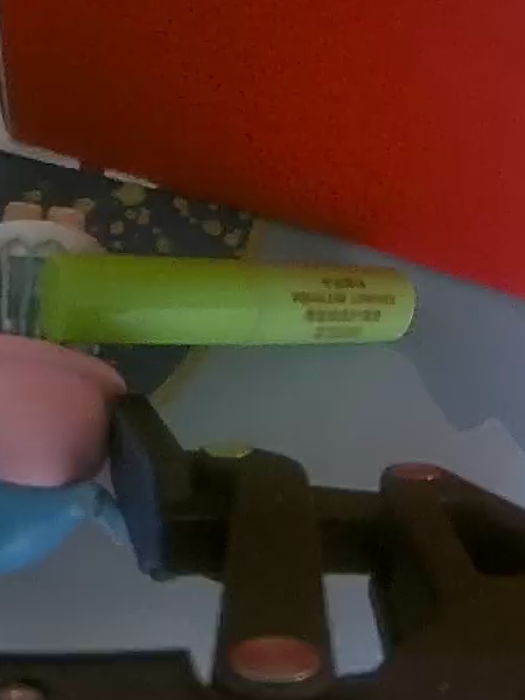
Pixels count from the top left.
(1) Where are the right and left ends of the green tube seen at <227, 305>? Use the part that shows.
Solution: <414, 307> and <39, 299>
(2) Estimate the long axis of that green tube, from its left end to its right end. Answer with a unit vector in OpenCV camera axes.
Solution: x=0.88, y=0.01, z=0.47
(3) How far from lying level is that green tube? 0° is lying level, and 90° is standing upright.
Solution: 15 deg
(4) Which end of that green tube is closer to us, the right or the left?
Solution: left
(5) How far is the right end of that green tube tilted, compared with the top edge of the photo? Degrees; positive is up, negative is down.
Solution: -1
